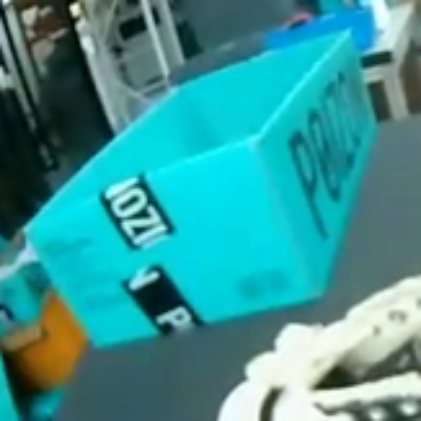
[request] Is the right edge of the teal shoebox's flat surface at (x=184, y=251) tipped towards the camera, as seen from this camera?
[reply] yes
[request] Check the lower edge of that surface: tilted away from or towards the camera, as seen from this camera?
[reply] away
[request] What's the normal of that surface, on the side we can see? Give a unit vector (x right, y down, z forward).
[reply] [-0.34, 0.50, -0.79]
